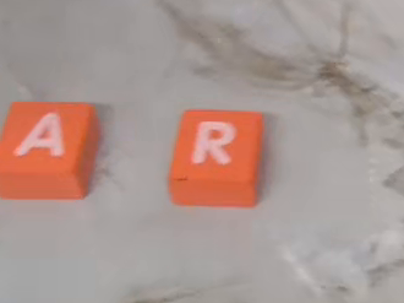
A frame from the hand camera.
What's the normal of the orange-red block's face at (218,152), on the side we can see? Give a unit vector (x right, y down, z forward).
x=-0.15, y=-0.61, z=-0.78

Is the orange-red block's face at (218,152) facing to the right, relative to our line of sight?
No.

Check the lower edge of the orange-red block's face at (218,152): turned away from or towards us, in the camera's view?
Towards.

